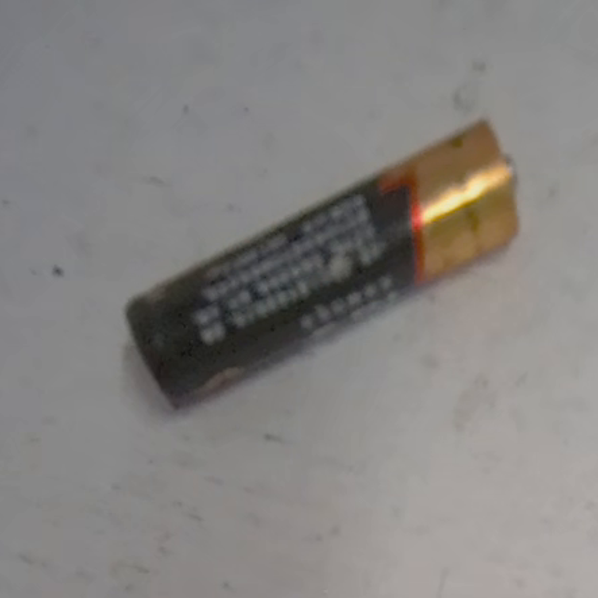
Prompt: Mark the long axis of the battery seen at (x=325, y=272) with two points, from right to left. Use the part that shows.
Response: (x=513, y=173) and (x=145, y=367)

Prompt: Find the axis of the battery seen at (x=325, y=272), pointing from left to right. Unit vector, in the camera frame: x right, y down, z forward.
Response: (0.91, -0.42, -0.05)

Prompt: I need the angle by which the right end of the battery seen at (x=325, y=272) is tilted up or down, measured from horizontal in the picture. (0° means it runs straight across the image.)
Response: Up by 28°.

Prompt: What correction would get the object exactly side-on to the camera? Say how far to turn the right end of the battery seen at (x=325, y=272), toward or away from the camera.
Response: Turn it away from the camera by 1°.

